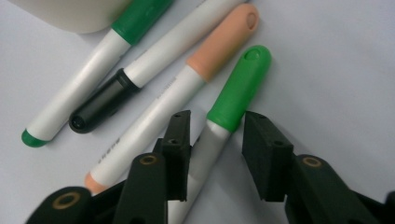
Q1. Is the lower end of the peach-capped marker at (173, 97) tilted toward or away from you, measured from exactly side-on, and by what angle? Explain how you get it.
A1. Ends: lower (91, 190); upper (254, 7)
Axis, upper to lower (right, down, forward): x=-0.67, y=0.74, z=0.05
Result: away from me by 6°

